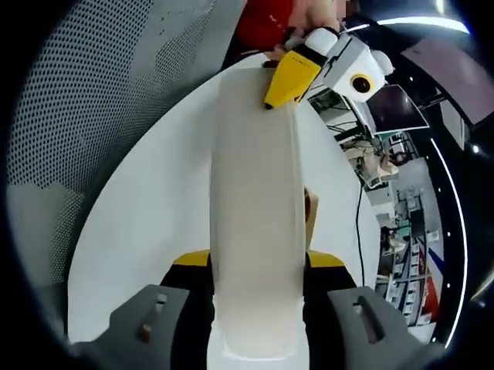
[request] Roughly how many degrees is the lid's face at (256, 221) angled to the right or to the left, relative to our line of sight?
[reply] 3 deg to the left
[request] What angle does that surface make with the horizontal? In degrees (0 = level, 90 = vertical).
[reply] 42 deg
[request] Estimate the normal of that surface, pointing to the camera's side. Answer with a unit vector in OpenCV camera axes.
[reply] [-0.10, -0.18, -0.98]
